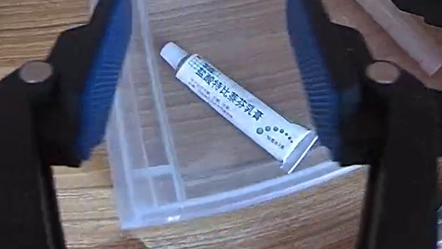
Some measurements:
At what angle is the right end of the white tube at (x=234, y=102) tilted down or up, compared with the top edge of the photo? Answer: Down by 38°.
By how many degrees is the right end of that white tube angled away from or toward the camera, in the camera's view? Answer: Toward the camera by 4°.
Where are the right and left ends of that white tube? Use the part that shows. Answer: (x=306, y=156) and (x=164, y=45)
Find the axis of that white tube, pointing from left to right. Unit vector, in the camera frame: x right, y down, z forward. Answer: x=0.76, y=0.65, z=-0.06
